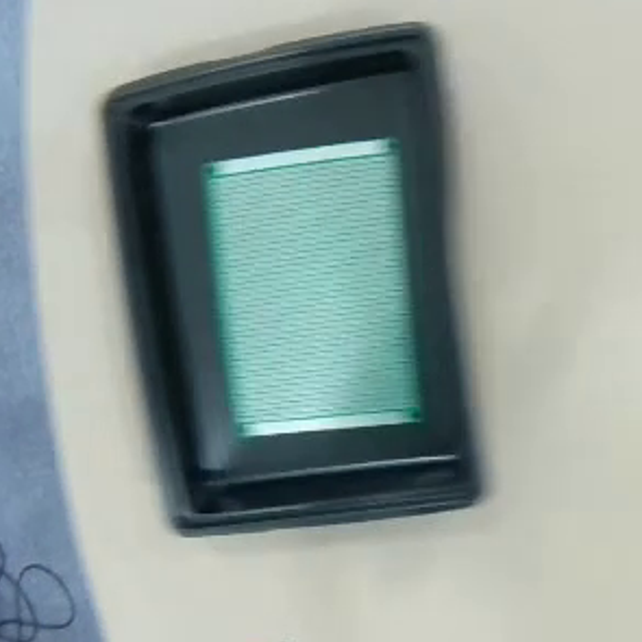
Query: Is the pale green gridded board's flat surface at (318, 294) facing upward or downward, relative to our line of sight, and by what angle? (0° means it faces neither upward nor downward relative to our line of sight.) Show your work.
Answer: Normal (right, down, forward): [-0.21, 0.16, -0.96]
Result: downward by 7°
